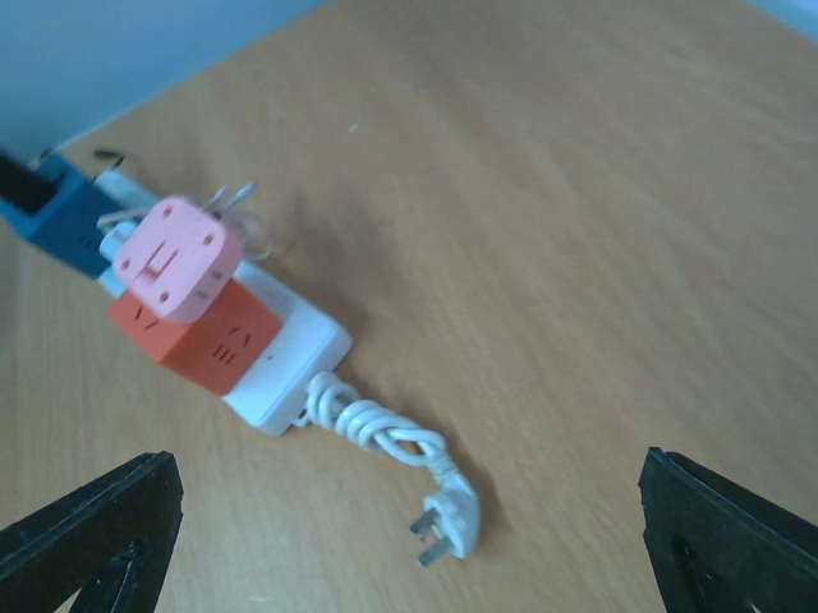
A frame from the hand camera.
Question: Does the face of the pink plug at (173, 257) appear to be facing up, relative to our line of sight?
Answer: yes

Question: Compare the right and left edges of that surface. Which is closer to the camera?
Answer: the right edge

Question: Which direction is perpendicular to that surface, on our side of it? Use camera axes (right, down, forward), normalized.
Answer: x=-0.32, y=-0.37, z=-0.87

